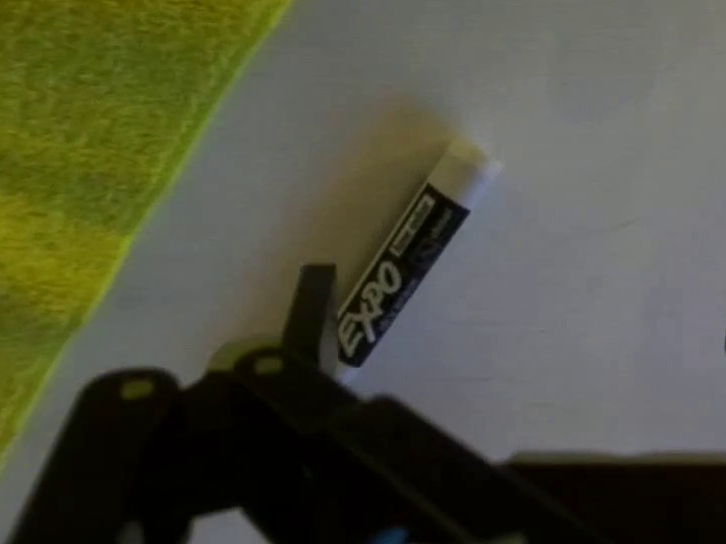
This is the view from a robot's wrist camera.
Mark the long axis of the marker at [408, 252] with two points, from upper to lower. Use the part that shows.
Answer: [476, 145] and [338, 362]
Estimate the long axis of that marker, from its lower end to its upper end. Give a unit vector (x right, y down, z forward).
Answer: (0.52, -0.82, -0.23)
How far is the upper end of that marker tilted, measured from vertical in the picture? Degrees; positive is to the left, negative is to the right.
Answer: -33
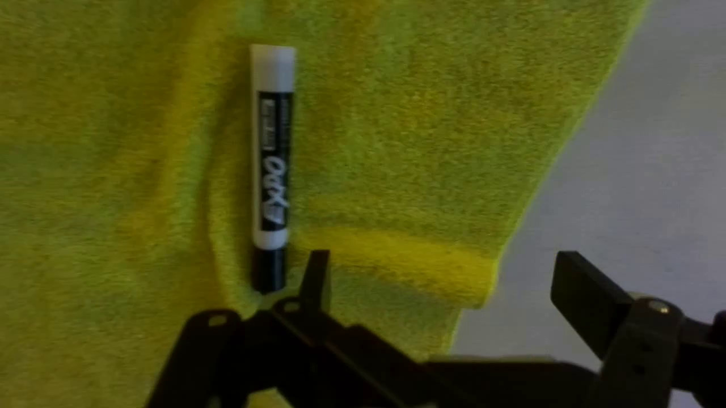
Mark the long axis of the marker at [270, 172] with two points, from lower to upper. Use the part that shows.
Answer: [270, 293] and [269, 45]
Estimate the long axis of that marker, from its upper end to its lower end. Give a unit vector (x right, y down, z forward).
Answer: (-0.08, 0.92, 0.37)
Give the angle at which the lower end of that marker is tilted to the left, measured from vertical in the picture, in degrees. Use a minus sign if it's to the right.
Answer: 0
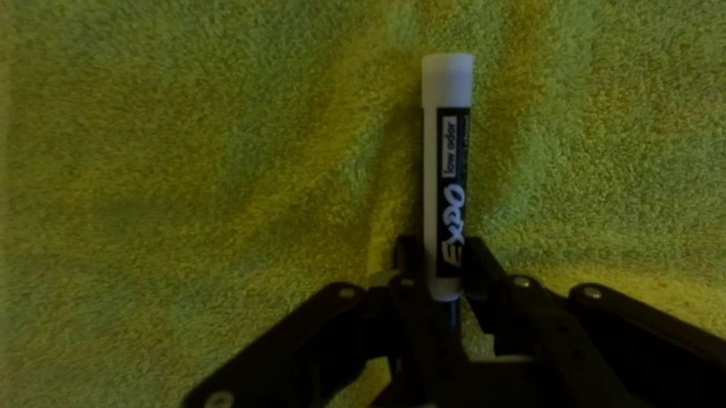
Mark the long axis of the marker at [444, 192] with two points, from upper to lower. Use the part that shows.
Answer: [446, 54] and [442, 327]
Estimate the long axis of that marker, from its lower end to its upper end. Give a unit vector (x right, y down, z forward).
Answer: (-0.02, -0.98, -0.19)
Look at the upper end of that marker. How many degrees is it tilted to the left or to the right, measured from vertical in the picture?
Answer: to the right by 1°
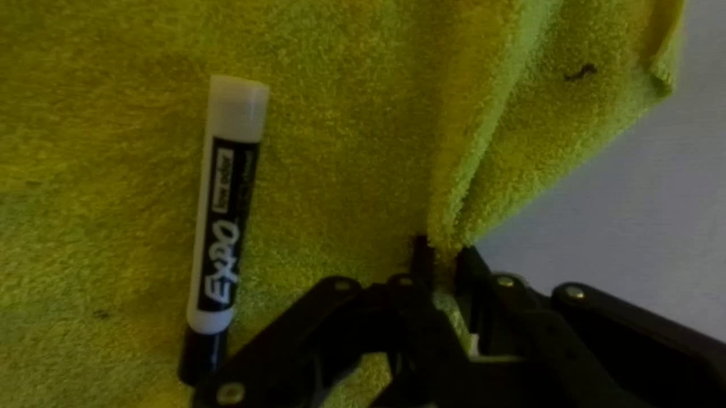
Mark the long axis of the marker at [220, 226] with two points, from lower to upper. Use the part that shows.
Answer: [197, 385] and [241, 78]
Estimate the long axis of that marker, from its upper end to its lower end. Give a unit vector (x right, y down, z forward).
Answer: (-0.23, 0.93, 0.29)
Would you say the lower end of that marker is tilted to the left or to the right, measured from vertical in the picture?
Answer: to the left
